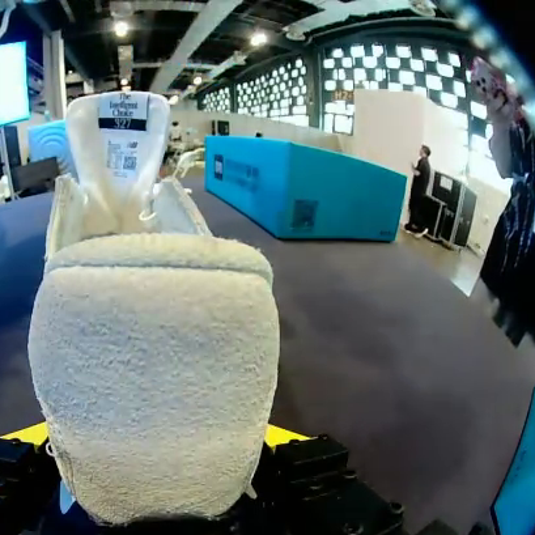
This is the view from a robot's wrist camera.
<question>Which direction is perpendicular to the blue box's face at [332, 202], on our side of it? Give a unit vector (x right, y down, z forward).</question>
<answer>[0.46, 0.46, -0.76]</answer>
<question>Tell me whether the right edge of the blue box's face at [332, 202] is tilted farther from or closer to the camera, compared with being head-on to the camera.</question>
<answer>farther</answer>
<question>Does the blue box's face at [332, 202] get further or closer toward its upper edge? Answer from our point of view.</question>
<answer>closer</answer>
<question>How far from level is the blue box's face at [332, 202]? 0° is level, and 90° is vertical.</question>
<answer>90 degrees</answer>
